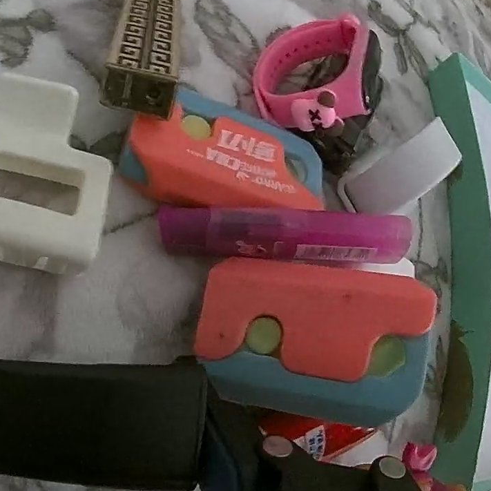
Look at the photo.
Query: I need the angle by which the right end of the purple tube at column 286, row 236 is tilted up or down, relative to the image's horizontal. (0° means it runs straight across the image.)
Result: down by 3°
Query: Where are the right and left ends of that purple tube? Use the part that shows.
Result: column 412, row 244 and column 156, row 229
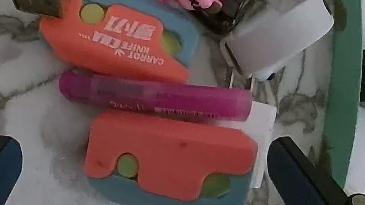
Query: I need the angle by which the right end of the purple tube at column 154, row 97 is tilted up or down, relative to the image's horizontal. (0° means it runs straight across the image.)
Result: down by 7°
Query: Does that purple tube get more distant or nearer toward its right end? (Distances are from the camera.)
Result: nearer
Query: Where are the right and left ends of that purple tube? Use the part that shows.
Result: column 251, row 107 and column 58, row 85
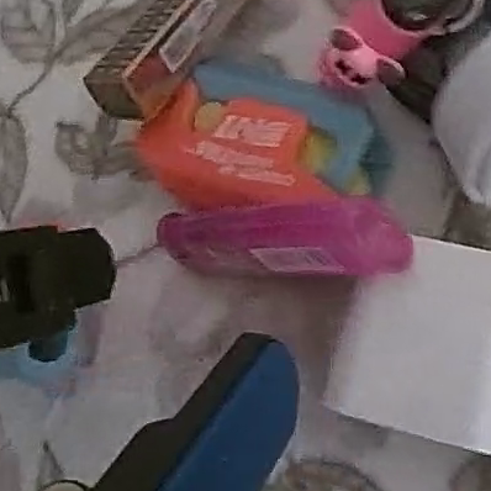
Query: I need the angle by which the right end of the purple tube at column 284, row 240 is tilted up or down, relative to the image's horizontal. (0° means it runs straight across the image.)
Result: up by 2°
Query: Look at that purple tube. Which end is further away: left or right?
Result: left
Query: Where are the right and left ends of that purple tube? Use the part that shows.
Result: column 412, row 235 and column 157, row 244
